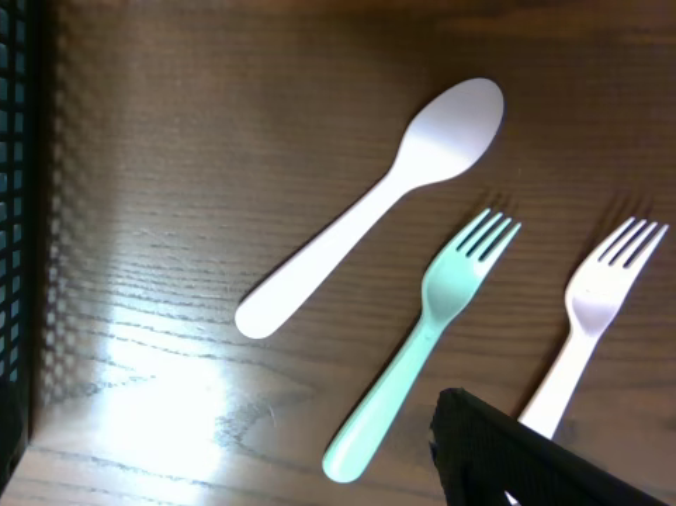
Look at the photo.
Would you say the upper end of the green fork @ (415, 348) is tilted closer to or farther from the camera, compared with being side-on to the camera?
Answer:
closer to the camera
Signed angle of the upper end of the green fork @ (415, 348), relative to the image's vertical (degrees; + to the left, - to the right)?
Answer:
-31
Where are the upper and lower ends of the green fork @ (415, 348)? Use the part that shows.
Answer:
(495, 211) and (335, 482)
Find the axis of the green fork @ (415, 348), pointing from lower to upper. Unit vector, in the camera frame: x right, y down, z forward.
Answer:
x=0.44, y=-0.89, z=-0.16
